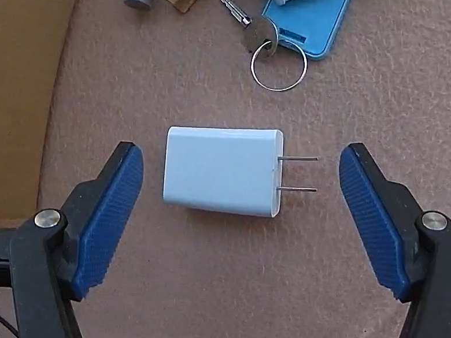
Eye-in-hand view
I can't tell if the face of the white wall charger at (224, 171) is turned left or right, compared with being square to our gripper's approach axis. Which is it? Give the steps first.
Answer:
Normal (right, down, forward): x=-0.27, y=0.03, z=-0.96
Fingers: x=0.03, y=-0.54, z=0.84
Result: Left.
